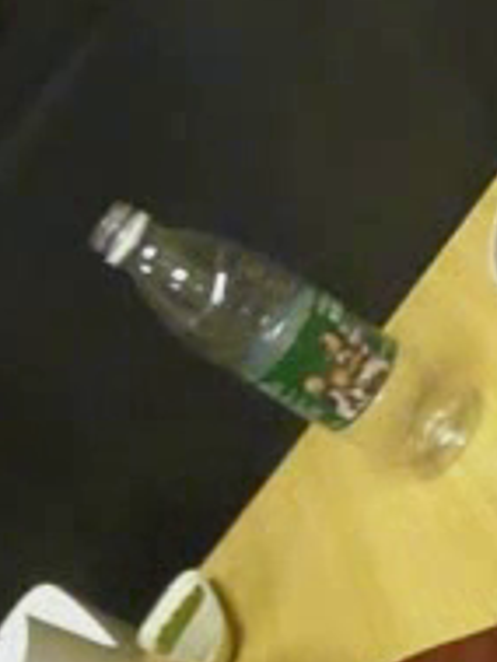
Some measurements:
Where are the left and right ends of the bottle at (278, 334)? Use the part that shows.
(100, 218) and (459, 447)
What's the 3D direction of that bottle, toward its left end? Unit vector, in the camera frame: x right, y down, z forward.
[-0.80, -0.58, -0.15]
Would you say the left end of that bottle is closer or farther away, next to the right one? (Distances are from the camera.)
closer
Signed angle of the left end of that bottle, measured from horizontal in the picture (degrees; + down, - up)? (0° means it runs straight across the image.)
-33
